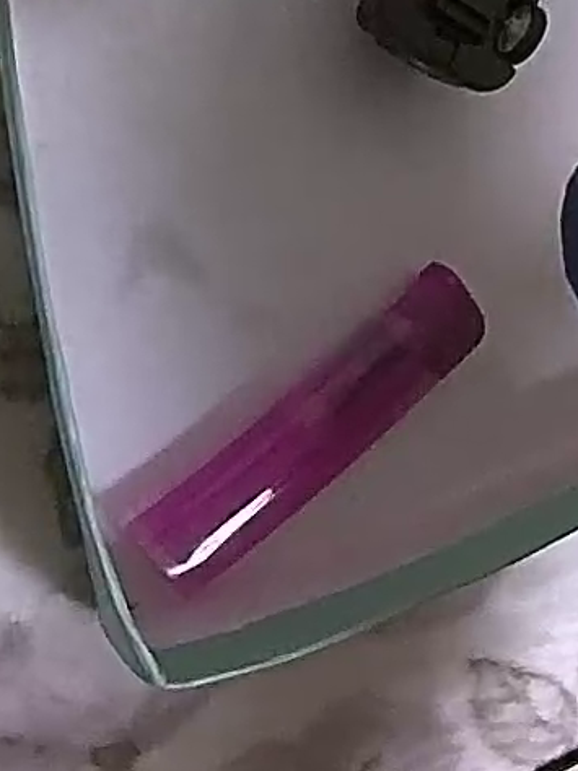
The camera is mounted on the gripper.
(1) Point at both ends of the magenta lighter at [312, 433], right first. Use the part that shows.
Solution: [466, 282] and [148, 572]
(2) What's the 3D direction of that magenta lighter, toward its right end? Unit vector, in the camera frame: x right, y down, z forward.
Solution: x=0.71, y=-0.67, z=0.21
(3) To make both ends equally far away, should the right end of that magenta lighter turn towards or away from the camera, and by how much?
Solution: Turn it 12 degrees towards the camera
